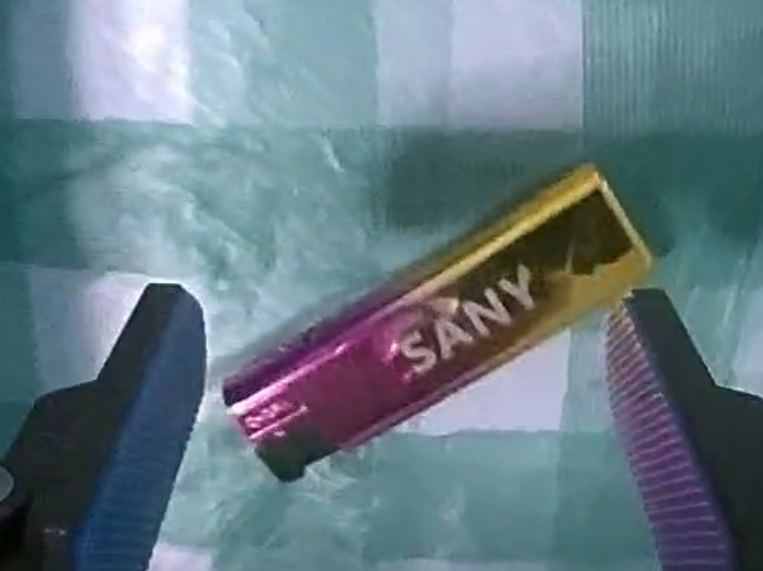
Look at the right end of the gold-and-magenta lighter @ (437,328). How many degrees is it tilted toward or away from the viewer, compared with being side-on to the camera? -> toward by 13°
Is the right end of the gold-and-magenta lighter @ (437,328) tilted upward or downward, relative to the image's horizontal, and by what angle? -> up by 30°
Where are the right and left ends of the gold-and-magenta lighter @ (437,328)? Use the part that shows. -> (626,212) and (243,435)
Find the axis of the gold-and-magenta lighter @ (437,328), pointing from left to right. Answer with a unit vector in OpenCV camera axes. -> (0.83, -0.50, -0.24)
